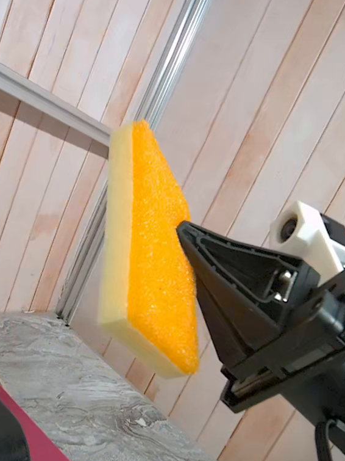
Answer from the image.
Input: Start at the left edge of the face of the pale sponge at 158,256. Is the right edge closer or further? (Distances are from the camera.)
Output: further
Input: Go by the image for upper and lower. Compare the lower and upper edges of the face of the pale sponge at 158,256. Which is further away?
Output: upper
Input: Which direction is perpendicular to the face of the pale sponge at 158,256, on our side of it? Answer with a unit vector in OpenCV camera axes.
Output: [0.86, -0.30, -0.40]
